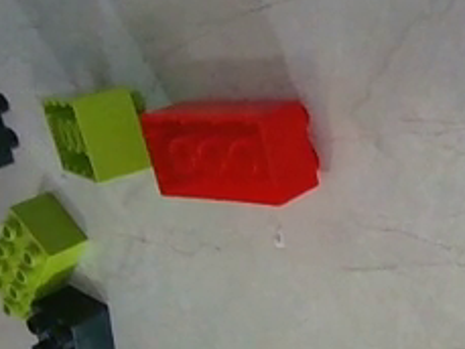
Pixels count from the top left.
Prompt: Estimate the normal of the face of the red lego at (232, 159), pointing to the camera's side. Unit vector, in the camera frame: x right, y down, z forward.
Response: [-0.74, 0.27, -0.61]

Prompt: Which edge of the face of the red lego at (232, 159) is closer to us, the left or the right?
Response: right

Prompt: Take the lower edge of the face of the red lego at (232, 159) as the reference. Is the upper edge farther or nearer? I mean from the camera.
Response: nearer

